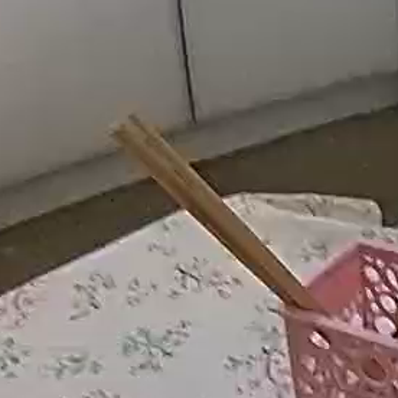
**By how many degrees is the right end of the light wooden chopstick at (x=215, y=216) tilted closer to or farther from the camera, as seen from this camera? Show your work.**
Ends: right (x=312, y=311); left (x=120, y=120)
Axis, left to right (right, down, forward): (0.68, 0.67, 0.30)
Result: 19 degrees farther

